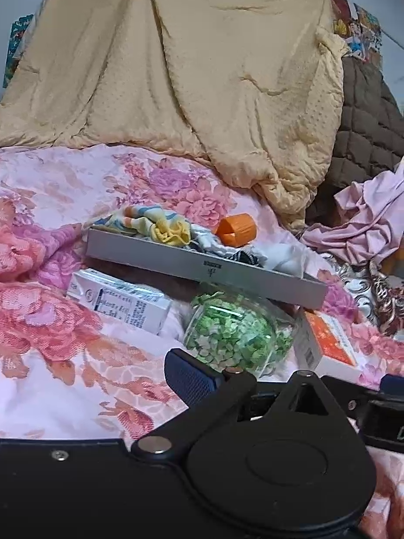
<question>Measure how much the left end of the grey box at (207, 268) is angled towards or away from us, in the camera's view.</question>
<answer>towards us by 10°</answer>
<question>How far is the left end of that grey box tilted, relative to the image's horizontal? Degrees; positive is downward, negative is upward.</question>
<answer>-14</answer>
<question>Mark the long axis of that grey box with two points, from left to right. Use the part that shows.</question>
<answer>(86, 241) and (325, 299)</answer>
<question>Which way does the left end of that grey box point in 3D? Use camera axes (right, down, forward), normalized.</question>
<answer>x=-0.97, y=-0.22, z=-0.13</answer>
